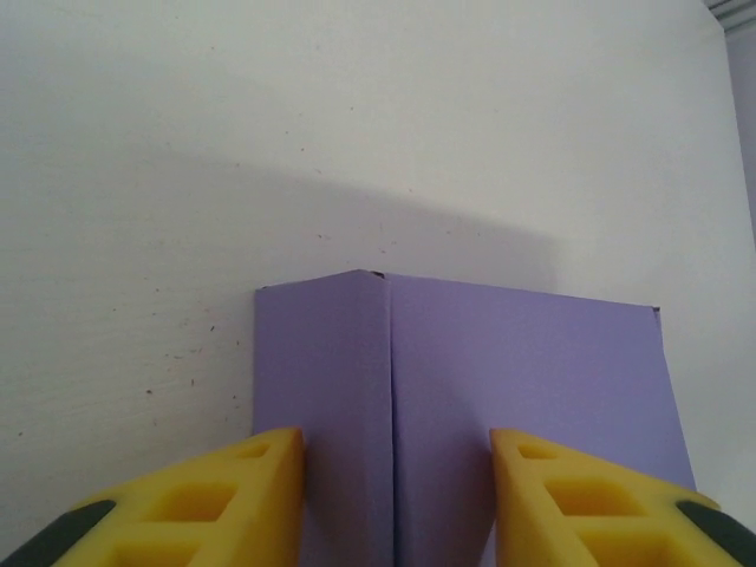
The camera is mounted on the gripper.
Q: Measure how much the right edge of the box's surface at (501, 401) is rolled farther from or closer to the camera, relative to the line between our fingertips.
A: 40° farther from the camera
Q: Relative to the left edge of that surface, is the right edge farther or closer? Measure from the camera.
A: farther
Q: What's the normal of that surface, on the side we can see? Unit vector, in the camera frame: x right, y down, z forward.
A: [0.63, -0.24, -0.74]
